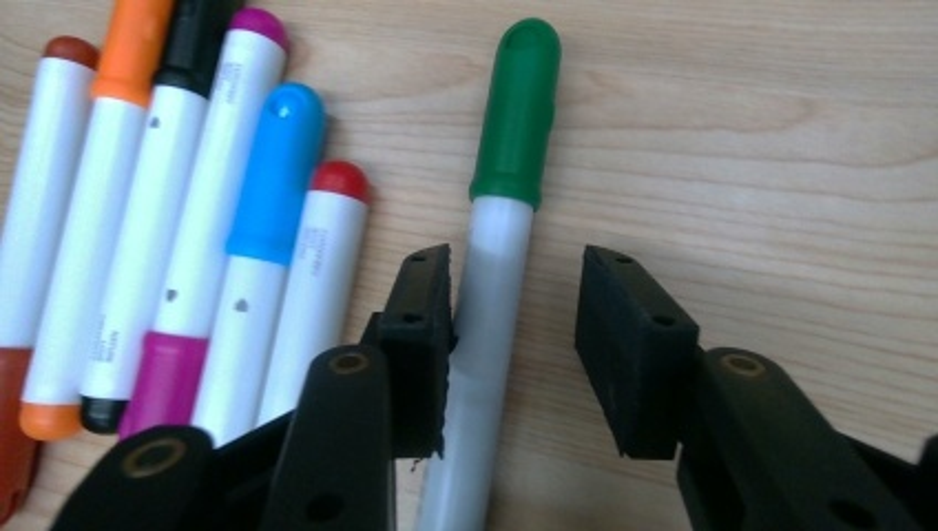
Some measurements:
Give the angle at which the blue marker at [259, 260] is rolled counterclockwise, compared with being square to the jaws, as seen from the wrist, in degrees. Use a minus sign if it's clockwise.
-10
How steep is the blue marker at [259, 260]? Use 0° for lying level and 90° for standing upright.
0°.
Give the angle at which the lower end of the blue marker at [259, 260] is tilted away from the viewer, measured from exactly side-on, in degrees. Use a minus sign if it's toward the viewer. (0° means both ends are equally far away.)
-5
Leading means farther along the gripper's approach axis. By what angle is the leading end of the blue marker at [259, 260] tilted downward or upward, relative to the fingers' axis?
Upward by 64°.
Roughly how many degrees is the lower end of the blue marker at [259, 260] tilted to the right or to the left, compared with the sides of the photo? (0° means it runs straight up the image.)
To the left by 12°.
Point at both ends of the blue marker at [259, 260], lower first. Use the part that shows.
[219, 445] and [297, 83]
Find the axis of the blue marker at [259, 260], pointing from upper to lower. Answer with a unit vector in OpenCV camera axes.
x=-0.15, y=0.98, z=-0.14
